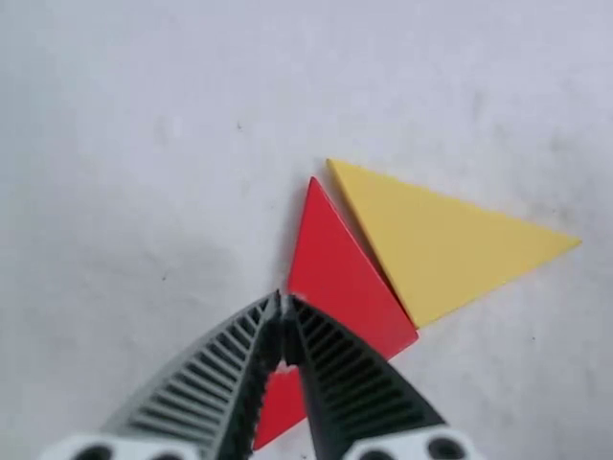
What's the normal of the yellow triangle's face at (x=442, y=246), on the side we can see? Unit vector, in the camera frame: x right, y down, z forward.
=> x=0.03, y=-0.14, z=-0.99
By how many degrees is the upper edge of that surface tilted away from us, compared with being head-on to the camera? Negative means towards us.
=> 6
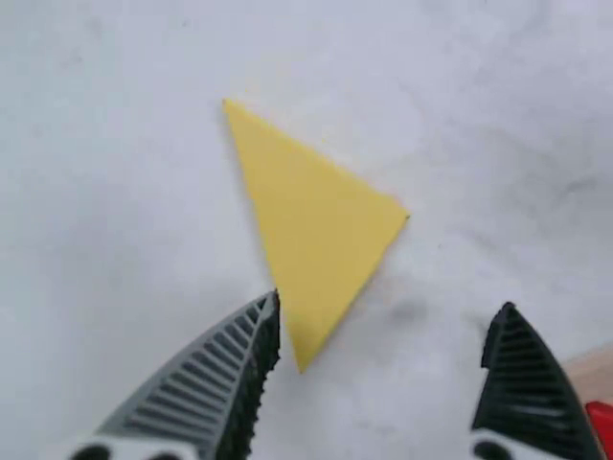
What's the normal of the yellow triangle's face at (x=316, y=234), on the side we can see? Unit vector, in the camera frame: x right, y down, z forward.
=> x=-0.18, y=0.21, z=-0.96
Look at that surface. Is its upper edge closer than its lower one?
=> Yes.
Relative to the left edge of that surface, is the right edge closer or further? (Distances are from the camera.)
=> Closer.
